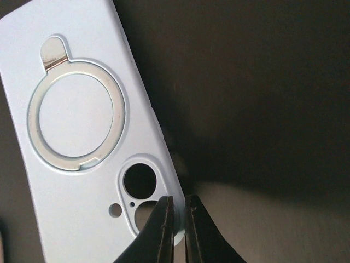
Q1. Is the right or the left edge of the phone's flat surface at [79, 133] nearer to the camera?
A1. right

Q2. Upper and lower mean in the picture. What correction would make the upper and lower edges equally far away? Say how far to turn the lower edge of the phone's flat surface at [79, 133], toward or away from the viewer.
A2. 0°

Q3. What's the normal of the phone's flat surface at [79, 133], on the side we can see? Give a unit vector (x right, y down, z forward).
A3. (-0.21, -0.01, -0.98)

